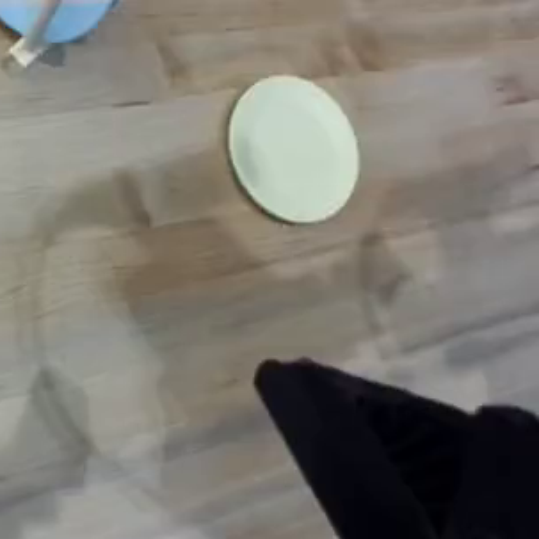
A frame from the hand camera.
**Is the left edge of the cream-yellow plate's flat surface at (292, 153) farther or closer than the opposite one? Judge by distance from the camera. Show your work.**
Normal (right, down, forward): (0.62, -0.20, -0.76)
Result: closer

